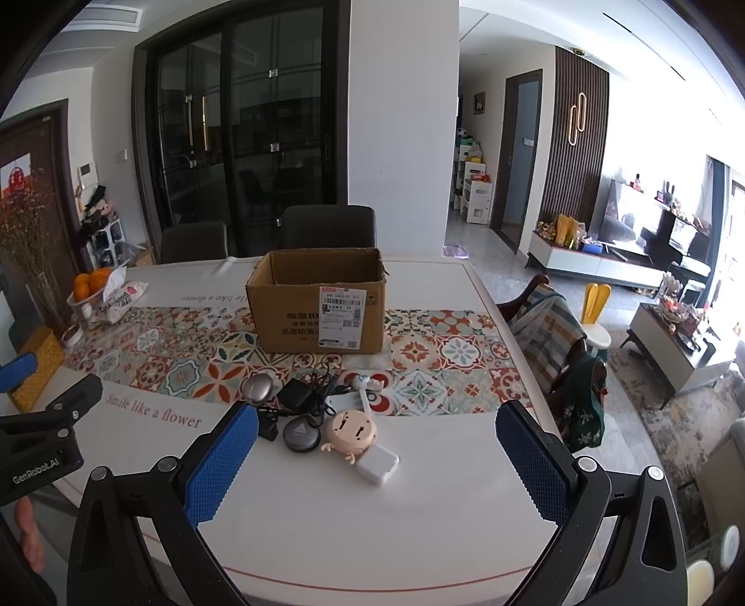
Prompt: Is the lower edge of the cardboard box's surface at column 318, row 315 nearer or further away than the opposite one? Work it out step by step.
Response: Normal (right, down, forward): (0.04, 0.56, -0.83)
Result: Further away

